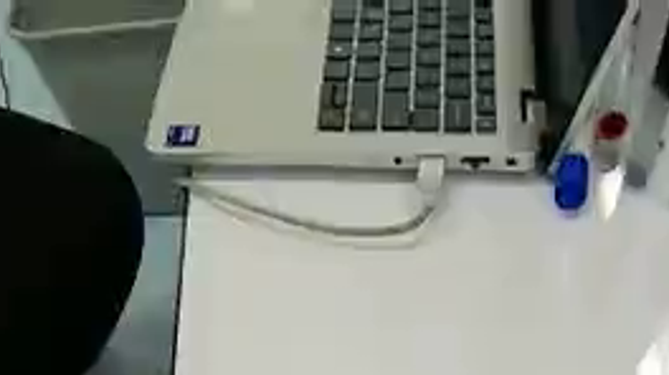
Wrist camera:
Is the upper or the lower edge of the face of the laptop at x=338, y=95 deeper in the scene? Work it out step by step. Normal (right, down, forward): x=-0.11, y=-0.80, z=-0.58
Result: the upper edge
